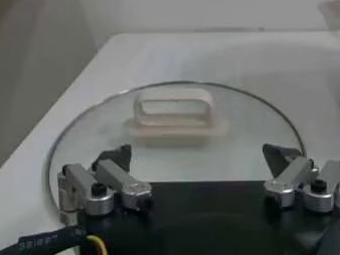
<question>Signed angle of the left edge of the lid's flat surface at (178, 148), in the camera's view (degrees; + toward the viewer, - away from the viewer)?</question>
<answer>-5</answer>
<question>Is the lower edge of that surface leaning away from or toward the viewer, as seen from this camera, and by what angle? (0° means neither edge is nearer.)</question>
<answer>49 degrees toward</answer>
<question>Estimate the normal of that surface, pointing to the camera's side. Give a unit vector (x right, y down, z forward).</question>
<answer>x=-0.07, y=-0.79, z=-0.60</answer>
